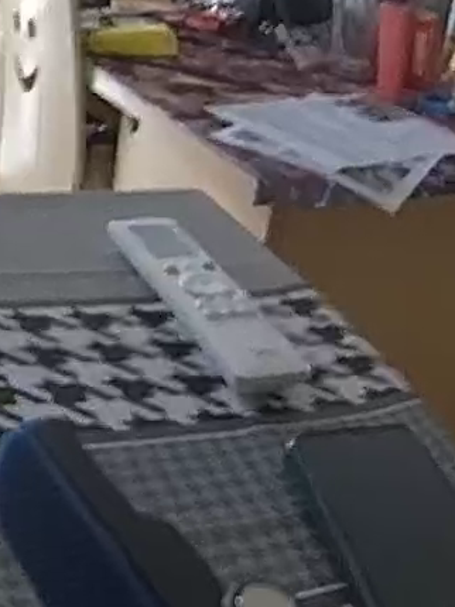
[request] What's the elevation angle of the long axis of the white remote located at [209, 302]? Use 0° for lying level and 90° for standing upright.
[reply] 0°.
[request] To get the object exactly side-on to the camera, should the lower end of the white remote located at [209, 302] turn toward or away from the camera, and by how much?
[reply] Turn it away from the camera by 50°.
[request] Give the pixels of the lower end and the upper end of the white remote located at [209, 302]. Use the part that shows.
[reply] [290, 399] and [123, 208]
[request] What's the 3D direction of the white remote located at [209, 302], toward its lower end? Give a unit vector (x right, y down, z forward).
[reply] (0.47, 0.48, -0.74)
